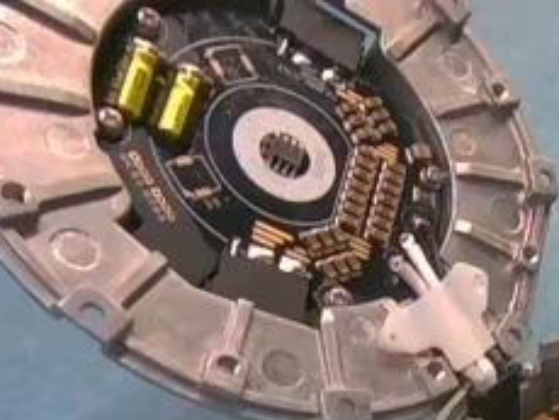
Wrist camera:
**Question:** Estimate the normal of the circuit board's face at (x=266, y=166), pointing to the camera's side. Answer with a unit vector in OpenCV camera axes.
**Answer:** x=0.28, y=-0.48, z=-0.83

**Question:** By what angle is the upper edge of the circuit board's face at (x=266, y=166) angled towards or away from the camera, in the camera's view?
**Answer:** 32° away

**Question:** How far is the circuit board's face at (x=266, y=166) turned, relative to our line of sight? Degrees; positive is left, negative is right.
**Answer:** -19

